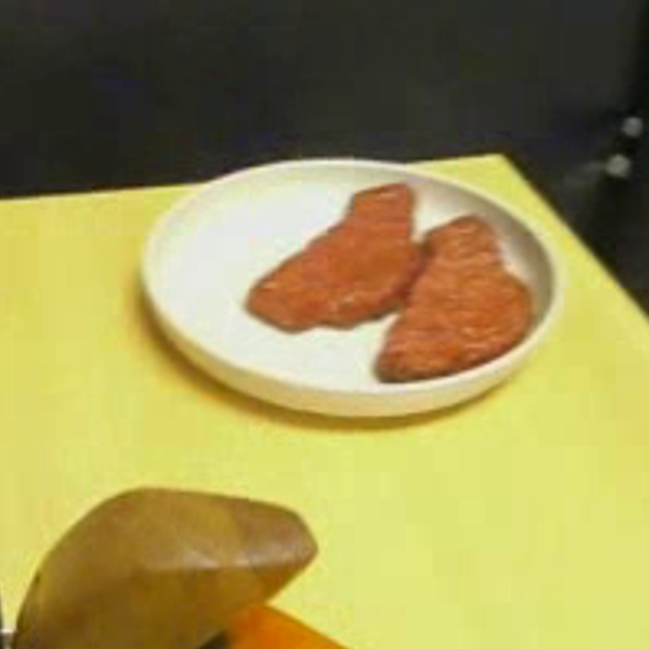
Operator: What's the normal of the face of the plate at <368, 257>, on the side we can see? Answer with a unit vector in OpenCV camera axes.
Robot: [-0.13, -0.77, -0.62]
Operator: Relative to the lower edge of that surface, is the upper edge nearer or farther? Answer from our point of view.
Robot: farther
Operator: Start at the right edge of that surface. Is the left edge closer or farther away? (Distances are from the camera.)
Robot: farther away
